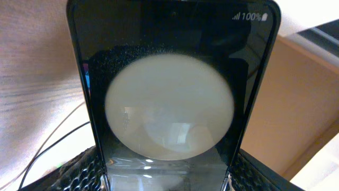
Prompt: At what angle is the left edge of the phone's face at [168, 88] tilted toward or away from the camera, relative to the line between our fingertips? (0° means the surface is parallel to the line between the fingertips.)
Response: Away by 1 degree

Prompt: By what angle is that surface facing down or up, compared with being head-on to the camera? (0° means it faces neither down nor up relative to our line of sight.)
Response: Down by 24 degrees

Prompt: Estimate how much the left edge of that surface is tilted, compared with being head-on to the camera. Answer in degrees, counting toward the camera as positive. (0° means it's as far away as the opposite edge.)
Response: -1

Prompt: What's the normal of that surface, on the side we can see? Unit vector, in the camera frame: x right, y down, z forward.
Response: [-0.02, 0.44, -0.90]

